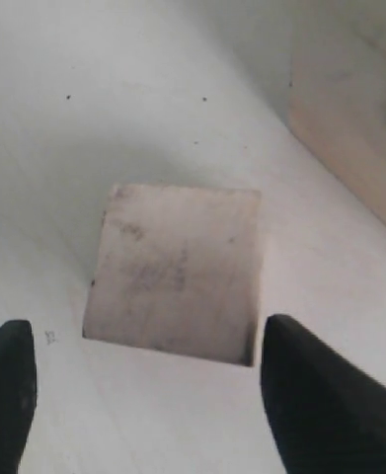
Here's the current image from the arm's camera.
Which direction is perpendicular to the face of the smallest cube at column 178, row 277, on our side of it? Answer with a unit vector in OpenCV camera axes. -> x=-0.18, y=-0.24, z=-0.95
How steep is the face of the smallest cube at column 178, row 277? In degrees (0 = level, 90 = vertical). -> 1°
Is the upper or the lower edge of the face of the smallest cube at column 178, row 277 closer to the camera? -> lower
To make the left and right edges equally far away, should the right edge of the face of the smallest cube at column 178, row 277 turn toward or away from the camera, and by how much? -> turn it away from the camera by 12°
